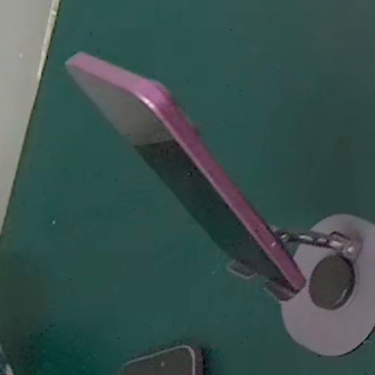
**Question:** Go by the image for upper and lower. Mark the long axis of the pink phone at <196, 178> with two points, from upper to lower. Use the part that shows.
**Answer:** <87, 46> and <294, 296>

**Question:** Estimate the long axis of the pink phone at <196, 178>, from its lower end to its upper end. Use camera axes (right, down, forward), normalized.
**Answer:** [-0.54, -0.67, -0.52]

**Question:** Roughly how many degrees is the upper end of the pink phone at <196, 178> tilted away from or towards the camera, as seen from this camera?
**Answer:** 32 degrees towards

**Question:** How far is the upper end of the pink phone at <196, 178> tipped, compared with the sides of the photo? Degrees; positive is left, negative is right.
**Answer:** 40

